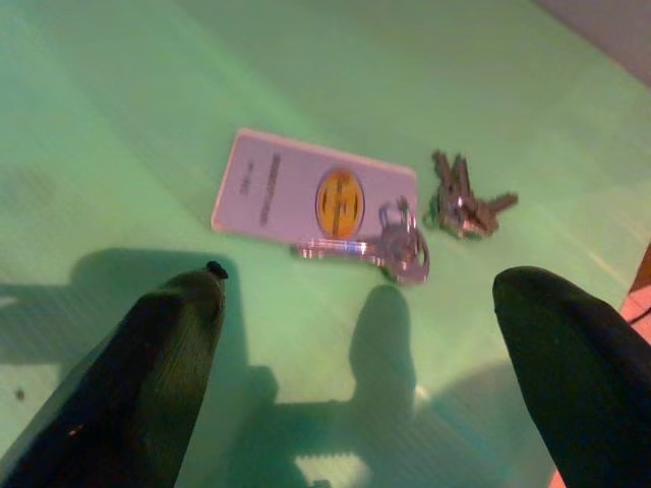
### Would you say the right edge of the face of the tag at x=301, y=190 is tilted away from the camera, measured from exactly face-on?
Yes.

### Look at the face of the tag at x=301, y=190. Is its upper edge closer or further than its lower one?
Further.

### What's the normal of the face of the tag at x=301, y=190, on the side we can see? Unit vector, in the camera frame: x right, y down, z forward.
x=0.26, y=-0.49, z=-0.83

